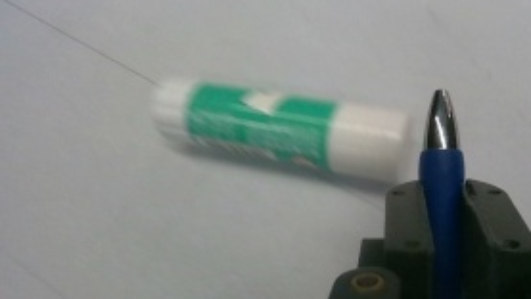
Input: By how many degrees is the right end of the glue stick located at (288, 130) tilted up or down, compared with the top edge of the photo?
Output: down by 11°
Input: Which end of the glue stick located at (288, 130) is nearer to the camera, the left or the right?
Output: right
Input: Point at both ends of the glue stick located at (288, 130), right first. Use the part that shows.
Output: (404, 153) and (151, 103)
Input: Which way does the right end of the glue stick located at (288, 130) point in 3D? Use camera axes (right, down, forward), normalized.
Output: [0.86, 0.18, -0.47]
